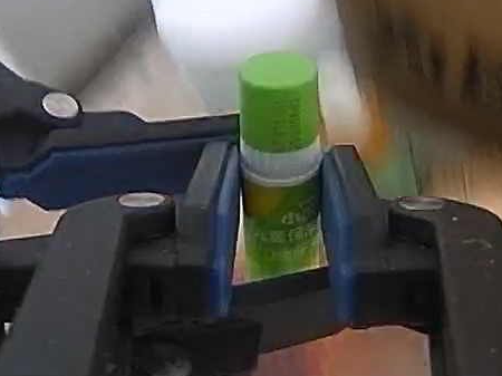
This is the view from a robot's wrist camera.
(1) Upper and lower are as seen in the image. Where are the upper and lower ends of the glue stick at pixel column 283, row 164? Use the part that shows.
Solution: column 277, row 51 and column 289, row 276
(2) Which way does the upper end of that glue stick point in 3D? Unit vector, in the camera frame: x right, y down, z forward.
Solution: x=-0.06, y=-0.79, z=-0.61
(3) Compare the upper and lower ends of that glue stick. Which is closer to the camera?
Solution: The upper end.
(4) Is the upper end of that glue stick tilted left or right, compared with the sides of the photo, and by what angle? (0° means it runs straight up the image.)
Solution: Left by 3°.
